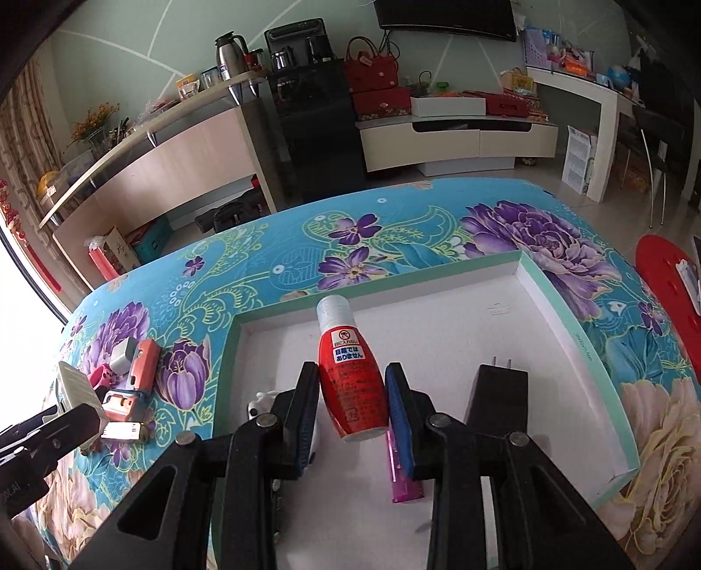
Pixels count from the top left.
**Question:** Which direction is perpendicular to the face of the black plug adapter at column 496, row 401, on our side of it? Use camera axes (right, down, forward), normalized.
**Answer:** x=-0.17, y=-0.74, z=-0.65

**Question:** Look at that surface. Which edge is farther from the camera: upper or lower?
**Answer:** The upper edge

